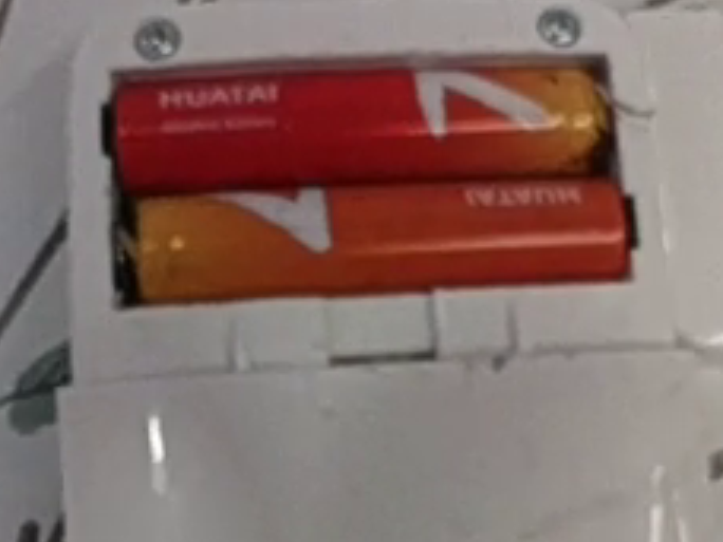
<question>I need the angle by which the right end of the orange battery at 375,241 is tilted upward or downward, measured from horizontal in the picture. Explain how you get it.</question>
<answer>Ends: right 628,233; left 123,255
Result: Up by 3 degrees.</answer>
